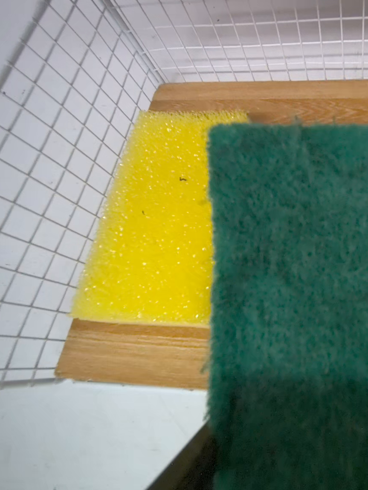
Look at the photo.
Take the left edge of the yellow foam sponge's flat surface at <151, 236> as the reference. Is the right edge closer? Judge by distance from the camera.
Yep.
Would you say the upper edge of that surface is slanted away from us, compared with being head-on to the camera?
Yep.
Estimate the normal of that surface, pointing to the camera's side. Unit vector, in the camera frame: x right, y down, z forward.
(-0.47, -0.35, -0.81)
